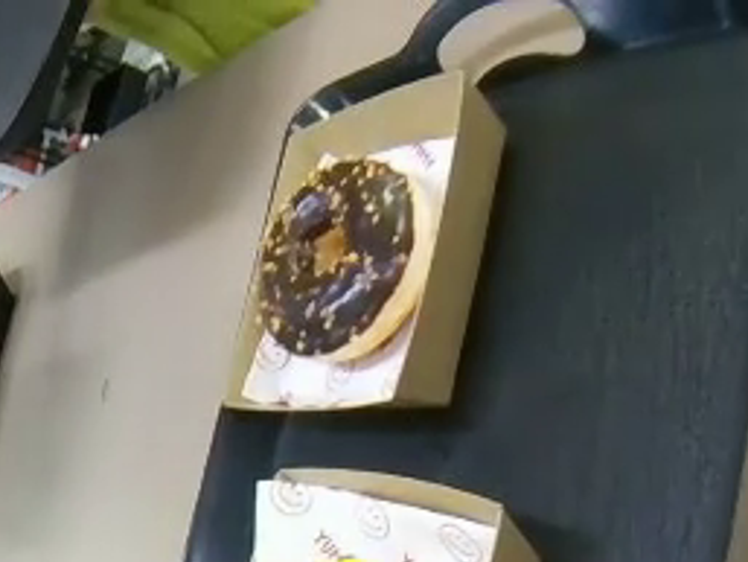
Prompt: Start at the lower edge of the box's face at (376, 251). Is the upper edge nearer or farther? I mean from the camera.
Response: Farther.

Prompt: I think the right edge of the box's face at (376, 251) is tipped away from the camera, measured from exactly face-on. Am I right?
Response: No.

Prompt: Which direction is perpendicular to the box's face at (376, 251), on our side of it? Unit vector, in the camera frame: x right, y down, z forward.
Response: [-0.67, -0.36, -0.65]

